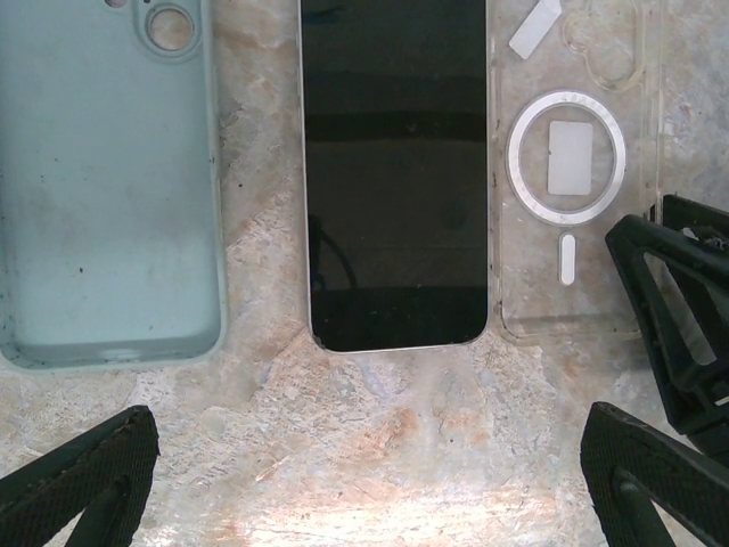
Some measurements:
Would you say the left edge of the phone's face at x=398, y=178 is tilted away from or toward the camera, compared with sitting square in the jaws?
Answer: toward
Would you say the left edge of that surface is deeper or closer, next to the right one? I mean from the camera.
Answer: closer
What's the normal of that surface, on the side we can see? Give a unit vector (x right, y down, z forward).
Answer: (0.20, 0.06, -0.98)
